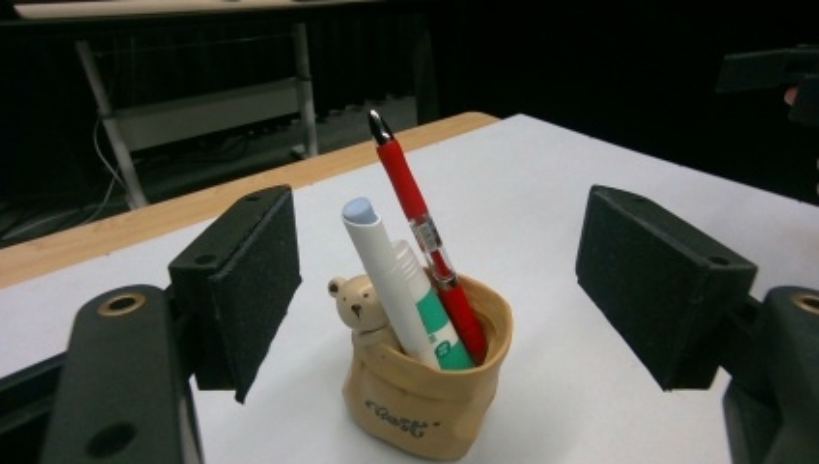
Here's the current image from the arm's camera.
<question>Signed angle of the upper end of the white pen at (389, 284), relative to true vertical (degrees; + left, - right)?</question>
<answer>18</answer>
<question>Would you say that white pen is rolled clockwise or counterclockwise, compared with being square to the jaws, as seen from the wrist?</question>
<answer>Counterclockwise.</answer>
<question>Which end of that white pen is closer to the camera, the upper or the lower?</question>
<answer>Upper.</answer>
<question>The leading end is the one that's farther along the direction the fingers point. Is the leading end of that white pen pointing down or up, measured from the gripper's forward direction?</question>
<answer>Down.</answer>
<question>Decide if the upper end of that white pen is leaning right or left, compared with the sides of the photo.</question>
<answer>Left.</answer>
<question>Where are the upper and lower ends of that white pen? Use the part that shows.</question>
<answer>(352, 200) and (428, 372)</answer>
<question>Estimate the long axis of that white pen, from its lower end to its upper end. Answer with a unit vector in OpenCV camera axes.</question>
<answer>(-0.27, -0.75, -0.60)</answer>
